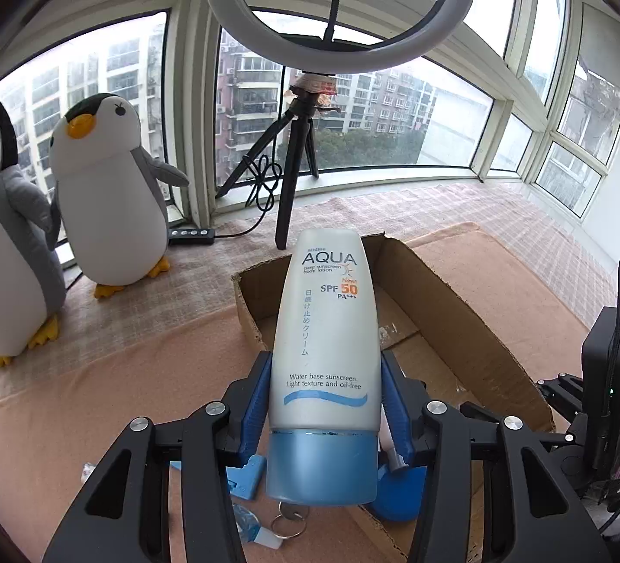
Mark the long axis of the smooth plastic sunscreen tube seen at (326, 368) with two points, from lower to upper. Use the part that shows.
(319, 506) and (332, 228)

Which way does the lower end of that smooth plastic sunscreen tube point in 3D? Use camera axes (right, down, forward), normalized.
x=-0.07, y=0.85, z=-0.52

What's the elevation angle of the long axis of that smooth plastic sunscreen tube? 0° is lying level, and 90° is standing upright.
14°

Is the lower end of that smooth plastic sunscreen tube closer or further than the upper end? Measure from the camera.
closer

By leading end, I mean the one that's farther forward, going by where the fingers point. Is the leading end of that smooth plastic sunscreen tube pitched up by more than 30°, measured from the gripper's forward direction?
yes

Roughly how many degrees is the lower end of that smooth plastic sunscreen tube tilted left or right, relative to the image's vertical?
left by 3°

